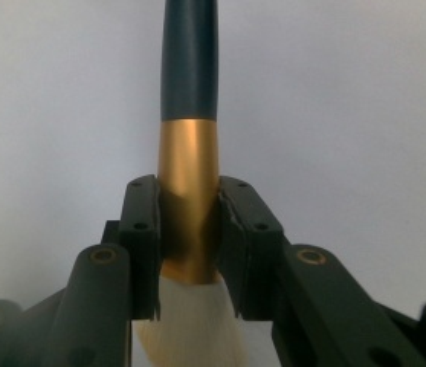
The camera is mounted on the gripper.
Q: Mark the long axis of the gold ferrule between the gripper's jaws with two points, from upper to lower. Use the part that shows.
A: (x=187, y=120) and (x=191, y=283)
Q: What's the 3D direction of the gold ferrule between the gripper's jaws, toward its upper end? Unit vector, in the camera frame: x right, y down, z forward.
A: [-0.02, -1.00, -0.02]
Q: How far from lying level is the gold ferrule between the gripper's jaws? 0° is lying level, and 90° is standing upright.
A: 12 degrees
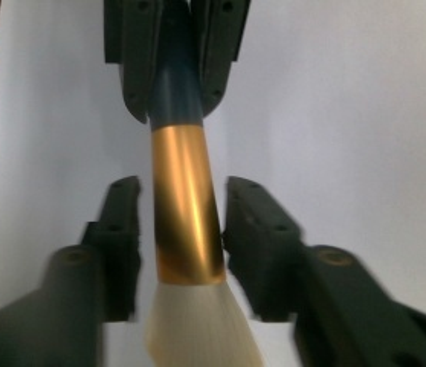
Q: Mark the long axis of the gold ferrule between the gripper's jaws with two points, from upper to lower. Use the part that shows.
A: (x=175, y=125) and (x=195, y=285)
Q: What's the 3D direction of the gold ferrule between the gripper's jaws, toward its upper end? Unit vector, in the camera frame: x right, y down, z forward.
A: [-0.14, -0.97, 0.18]
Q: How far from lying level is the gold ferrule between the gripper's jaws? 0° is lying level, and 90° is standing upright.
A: 6 degrees
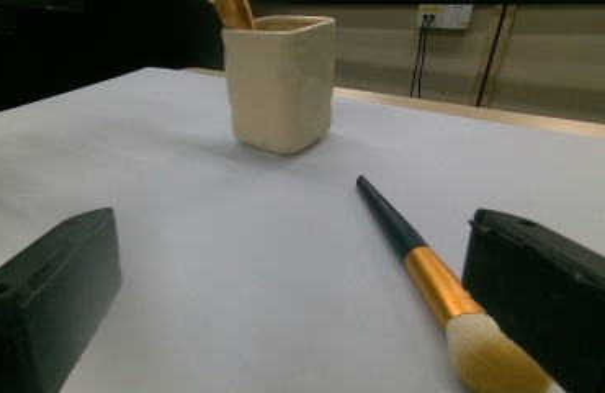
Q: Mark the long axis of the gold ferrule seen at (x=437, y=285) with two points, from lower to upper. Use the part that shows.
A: (x=466, y=322) and (x=412, y=252)
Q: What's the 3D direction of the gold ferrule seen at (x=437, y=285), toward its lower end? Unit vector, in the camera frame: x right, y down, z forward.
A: [0.23, 0.50, -0.83]
